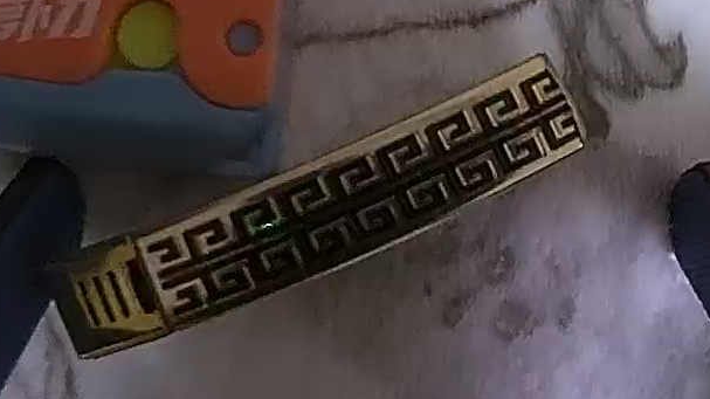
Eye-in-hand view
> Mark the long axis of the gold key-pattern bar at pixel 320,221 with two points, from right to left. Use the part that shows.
572,104 and 60,315
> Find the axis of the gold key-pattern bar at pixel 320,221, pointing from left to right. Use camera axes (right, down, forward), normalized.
[0.92, -0.40, -0.02]
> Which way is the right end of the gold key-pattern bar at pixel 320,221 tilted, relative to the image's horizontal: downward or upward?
up
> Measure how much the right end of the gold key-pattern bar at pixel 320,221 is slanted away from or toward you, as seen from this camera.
toward by 5 degrees
